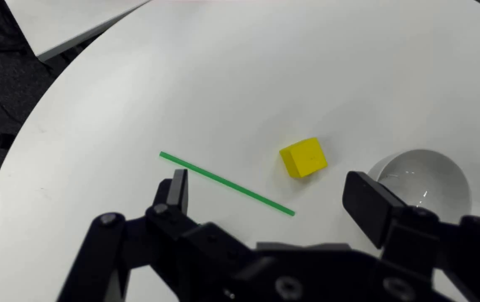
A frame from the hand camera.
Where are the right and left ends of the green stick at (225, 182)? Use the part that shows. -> (294, 214) and (160, 152)
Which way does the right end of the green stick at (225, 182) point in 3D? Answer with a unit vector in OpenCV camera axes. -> [0.90, 0.42, 0.13]
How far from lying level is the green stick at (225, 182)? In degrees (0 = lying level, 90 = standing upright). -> 0 deg
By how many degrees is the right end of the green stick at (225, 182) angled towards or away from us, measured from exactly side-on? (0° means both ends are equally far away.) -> away from us by 8 deg
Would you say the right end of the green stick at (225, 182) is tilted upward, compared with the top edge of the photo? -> no
